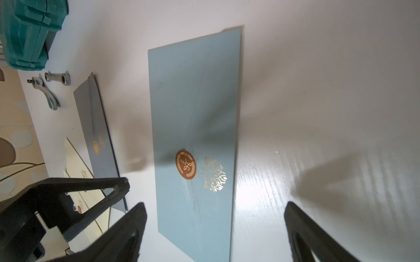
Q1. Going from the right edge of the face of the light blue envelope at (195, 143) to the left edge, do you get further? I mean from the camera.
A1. yes

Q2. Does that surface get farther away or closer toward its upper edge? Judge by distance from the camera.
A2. closer

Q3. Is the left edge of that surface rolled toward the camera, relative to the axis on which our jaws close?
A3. no

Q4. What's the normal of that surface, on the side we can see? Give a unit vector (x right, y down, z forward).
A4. x=-0.52, y=0.18, z=-0.84

